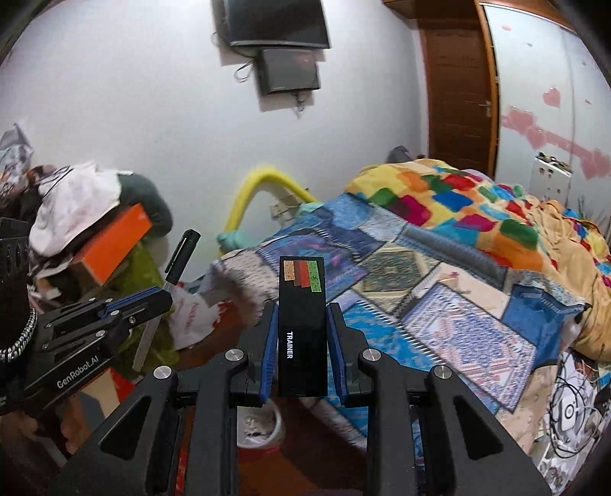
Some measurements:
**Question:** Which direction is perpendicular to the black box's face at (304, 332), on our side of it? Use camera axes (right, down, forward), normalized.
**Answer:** [0.10, -0.42, -0.90]

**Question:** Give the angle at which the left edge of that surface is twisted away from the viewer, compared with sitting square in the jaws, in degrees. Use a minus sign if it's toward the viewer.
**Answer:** -4

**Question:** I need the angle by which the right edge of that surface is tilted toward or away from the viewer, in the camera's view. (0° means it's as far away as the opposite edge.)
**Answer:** 6° away from the viewer.

